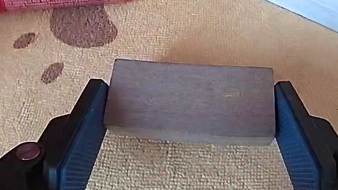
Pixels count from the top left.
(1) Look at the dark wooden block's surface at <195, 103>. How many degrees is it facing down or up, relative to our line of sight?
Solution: Up by 17 degrees
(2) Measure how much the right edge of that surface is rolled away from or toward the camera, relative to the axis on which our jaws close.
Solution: Toward the camera by 3 degrees
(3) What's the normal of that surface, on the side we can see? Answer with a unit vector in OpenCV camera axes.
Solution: (-0.09, -0.31, -0.95)
